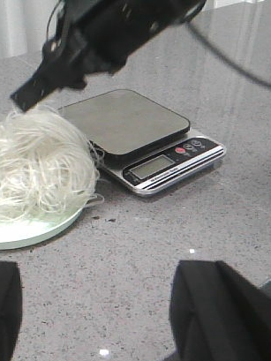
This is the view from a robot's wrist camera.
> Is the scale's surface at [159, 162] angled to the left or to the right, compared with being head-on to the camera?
Right
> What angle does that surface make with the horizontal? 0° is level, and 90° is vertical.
6°
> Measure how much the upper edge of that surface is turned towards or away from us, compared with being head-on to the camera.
Away by 52°
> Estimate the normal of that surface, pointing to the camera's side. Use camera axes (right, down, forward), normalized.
x=0.12, y=-0.76, z=-0.64
